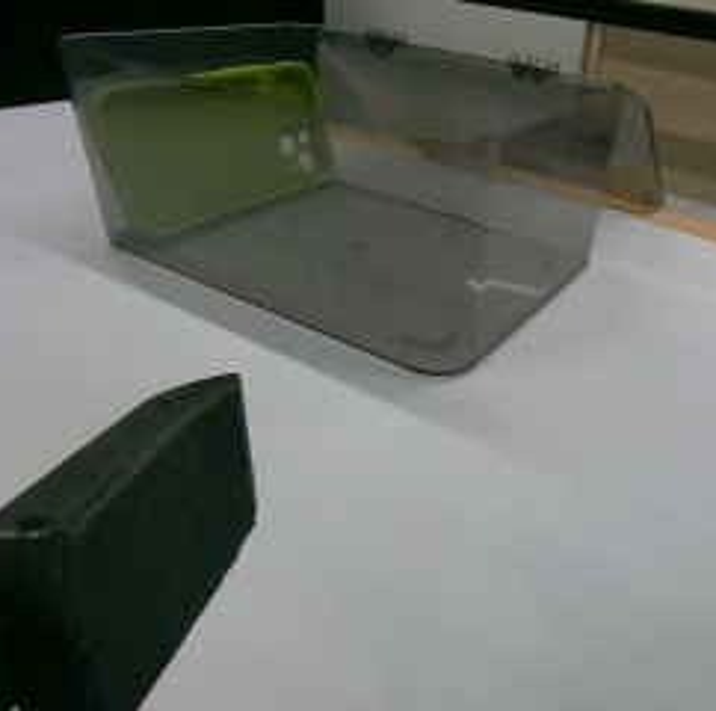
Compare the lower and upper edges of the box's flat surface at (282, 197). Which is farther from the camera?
the lower edge
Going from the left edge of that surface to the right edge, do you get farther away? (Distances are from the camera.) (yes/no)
no
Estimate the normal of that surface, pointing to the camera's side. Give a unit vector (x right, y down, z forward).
(-0.63, 0.45, -0.64)
